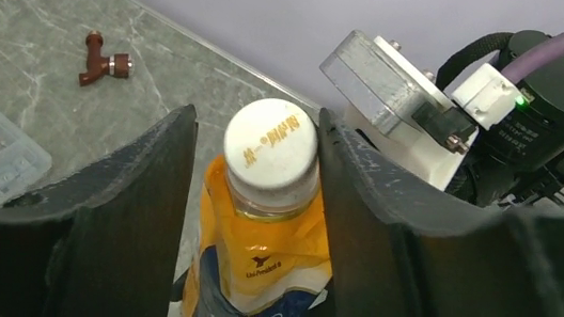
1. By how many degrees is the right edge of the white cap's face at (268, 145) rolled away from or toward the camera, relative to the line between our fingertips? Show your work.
Normal (right, down, forward): [-0.04, -0.23, -0.97]
Line between the fingertips: [1.00, 0.01, 0.01]
Result: Toward the camera by 3°.
